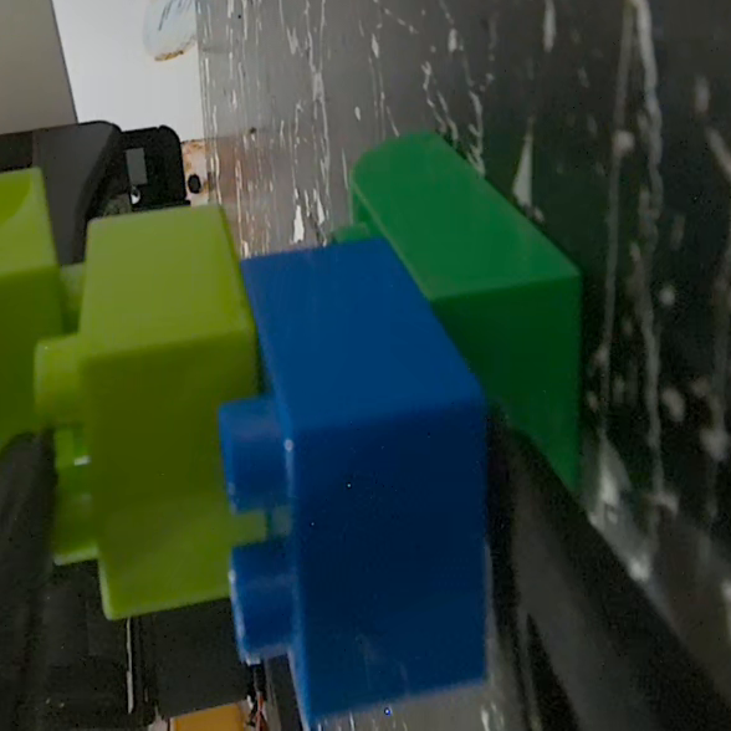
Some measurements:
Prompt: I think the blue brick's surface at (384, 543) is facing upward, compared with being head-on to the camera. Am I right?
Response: No.

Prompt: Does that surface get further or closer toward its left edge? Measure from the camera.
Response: Closer.

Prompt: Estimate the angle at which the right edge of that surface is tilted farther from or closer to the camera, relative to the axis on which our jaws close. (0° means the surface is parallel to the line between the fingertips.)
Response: Farther from the camera by 9 deg.

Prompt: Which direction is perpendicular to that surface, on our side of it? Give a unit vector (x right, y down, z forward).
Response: x=0.23, y=0.53, z=-0.82

